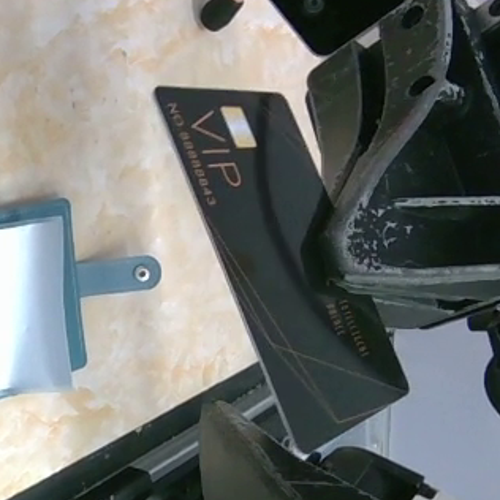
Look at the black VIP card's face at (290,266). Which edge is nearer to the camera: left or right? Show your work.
Normal (right, down, forward): [0.69, -0.40, -0.60]
Result: Left

